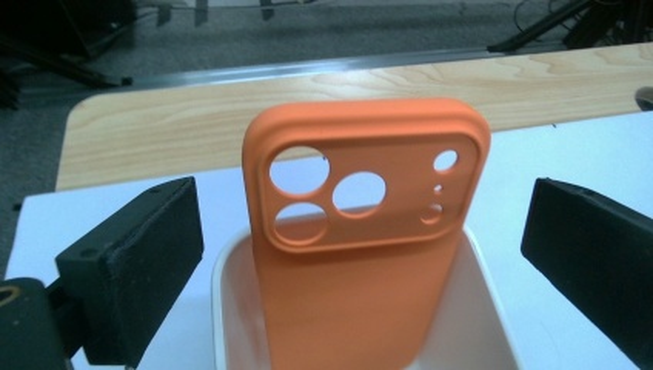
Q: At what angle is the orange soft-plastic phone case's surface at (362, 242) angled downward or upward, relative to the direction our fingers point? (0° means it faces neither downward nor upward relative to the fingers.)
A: Down by 19 degrees.
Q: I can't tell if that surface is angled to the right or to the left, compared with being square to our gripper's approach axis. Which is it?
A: Right.
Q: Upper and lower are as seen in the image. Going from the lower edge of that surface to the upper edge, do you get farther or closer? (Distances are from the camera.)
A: Closer.
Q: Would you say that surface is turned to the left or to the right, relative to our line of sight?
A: Right.
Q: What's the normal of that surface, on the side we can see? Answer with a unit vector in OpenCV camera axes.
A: (0.15, 0.58, -0.80)
